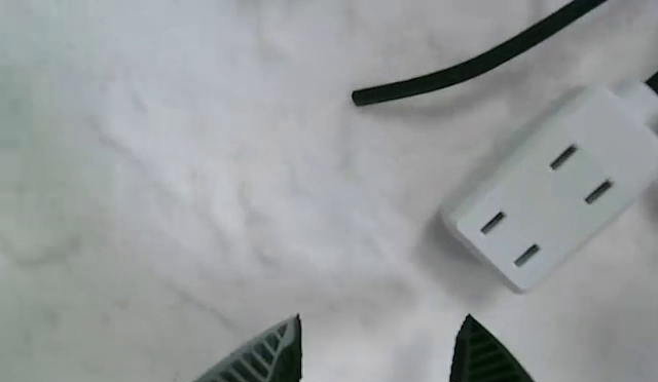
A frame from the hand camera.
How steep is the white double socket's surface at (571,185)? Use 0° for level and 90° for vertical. 6°
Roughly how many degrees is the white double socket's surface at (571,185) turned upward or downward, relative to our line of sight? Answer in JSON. {"direction": "down", "degrees": 6}
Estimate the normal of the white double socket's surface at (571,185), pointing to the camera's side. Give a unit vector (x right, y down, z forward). (-0.14, 0.10, -0.99)
